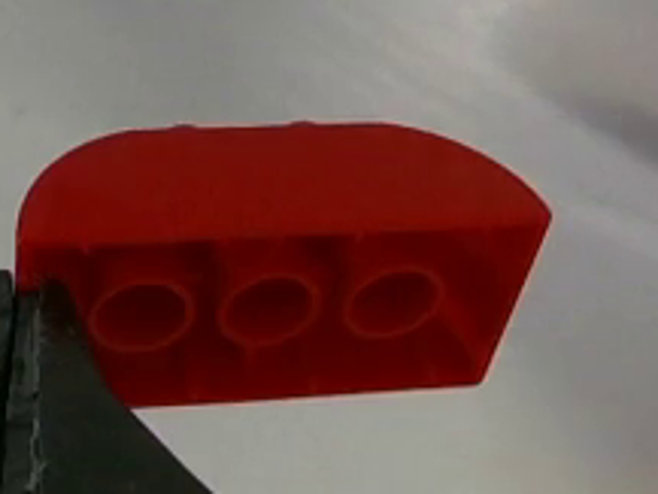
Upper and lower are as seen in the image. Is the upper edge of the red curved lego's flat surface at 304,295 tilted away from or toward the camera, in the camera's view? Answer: toward the camera
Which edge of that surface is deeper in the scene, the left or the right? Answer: the right edge
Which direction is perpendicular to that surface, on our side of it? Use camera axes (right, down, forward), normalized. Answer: [0.25, 0.62, -0.74]
